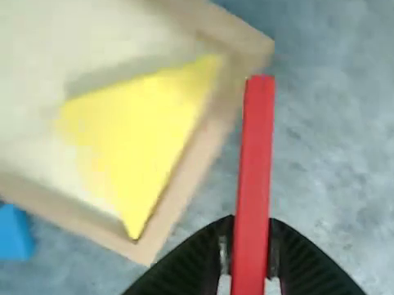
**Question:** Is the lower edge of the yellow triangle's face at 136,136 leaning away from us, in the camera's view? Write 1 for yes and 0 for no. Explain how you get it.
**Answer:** Normal (right, down, forward): (-0.19, 0.39, -0.90)
Result: 1

